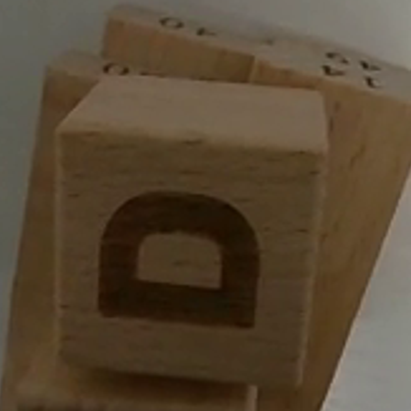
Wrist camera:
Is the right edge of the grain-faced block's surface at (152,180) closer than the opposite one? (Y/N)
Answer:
Y
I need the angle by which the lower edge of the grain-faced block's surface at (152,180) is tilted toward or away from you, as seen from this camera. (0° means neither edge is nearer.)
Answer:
18 deg away
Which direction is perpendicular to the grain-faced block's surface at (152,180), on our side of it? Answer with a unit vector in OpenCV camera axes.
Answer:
(-0.10, 0.33, -0.94)
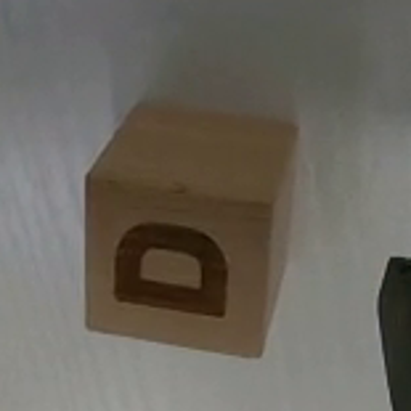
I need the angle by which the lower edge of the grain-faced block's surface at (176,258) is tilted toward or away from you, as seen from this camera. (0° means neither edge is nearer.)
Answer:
30 deg away
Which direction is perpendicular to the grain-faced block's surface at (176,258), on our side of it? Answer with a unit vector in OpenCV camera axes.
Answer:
(-0.17, 0.45, -0.88)
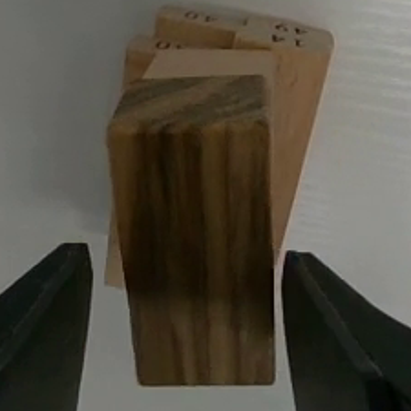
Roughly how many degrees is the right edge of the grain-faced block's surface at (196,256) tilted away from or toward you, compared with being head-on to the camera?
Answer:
5 deg toward
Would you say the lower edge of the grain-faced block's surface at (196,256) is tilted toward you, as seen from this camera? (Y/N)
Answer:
N
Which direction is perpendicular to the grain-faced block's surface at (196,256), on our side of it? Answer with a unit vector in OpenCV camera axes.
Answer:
(-0.06, 0.47, -0.88)
